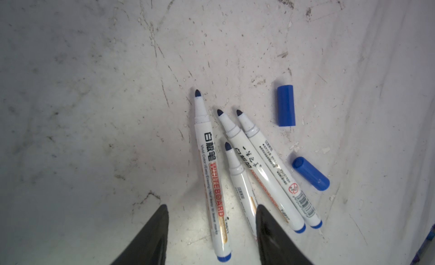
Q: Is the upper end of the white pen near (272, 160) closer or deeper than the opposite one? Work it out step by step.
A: Ends: upper (237, 109); lower (319, 227)
Axis, lower to upper (right, down, forward): x=-0.61, y=-0.78, z=-0.15
Result: Closer.
